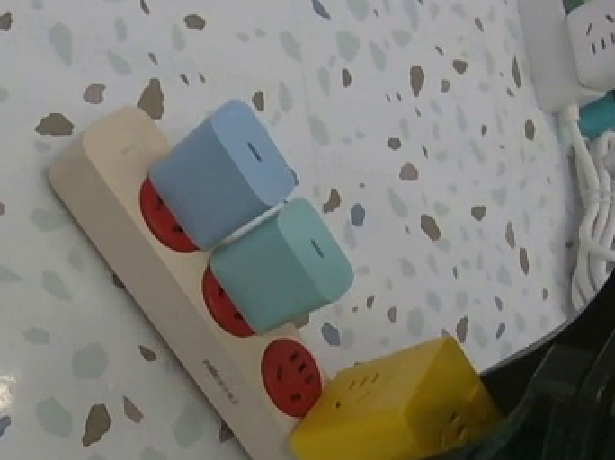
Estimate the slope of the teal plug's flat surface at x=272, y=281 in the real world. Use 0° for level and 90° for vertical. 82 degrees
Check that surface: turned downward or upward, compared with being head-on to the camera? Downward
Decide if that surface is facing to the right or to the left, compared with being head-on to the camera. To the left
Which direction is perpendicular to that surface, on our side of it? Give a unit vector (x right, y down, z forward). (-0.41, 0.37, -0.83)
